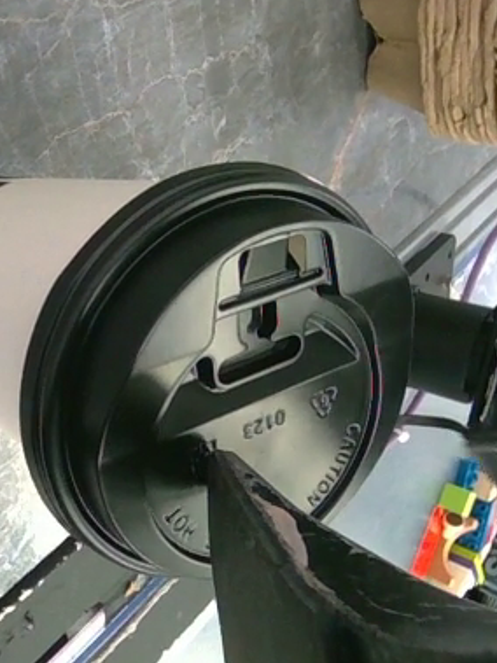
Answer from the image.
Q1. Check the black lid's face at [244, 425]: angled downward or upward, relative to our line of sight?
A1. Down.

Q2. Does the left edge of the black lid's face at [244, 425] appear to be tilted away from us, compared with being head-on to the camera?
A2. No.

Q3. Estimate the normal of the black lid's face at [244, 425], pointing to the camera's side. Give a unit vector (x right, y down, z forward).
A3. x=0.67, y=0.28, z=-0.69

